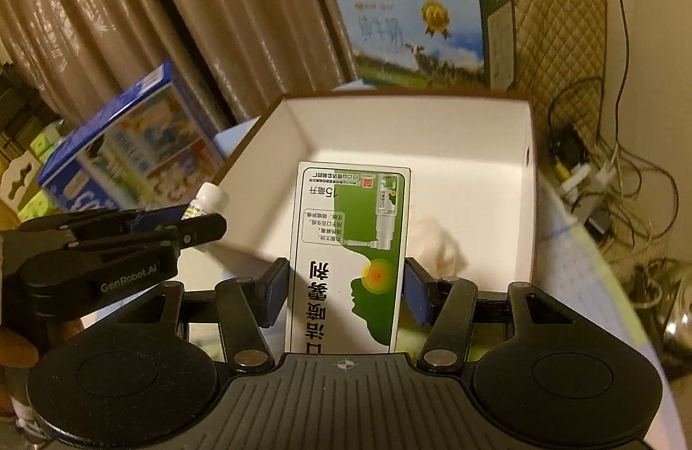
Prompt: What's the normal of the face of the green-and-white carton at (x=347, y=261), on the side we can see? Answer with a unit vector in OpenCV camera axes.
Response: [-0.10, -0.03, -0.99]

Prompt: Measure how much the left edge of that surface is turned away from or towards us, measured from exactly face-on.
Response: away by 6 degrees

